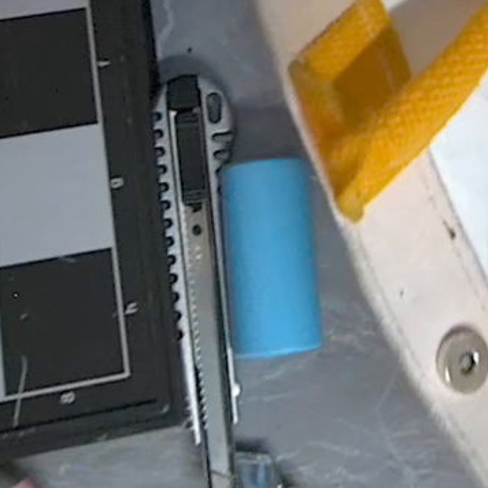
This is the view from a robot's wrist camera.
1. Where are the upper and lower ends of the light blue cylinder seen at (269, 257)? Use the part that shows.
(265, 159) and (274, 357)
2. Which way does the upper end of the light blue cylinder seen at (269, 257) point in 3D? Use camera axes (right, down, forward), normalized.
x=-0.06, y=-1.00, z=0.03
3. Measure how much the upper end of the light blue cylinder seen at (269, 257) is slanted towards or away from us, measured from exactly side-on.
away by 1 degree
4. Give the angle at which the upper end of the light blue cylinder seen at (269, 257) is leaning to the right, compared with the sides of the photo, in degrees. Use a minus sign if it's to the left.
-3
